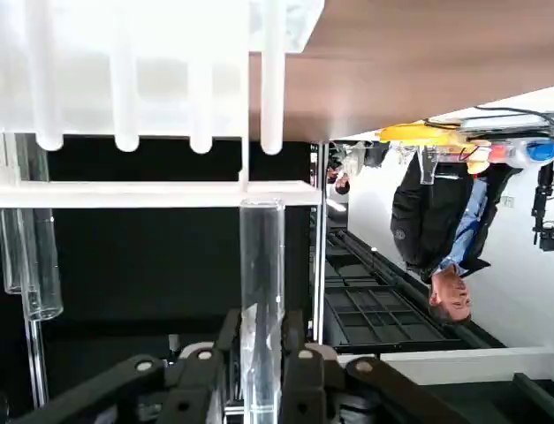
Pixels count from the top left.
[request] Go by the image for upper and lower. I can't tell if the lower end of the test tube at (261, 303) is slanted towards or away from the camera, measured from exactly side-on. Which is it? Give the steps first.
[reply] Ends: lower (259, 423); upper (263, 199)
Axis, upper to lower (right, down, forward): x=-0.02, y=0.99, z=0.11
Result: Away from the camera
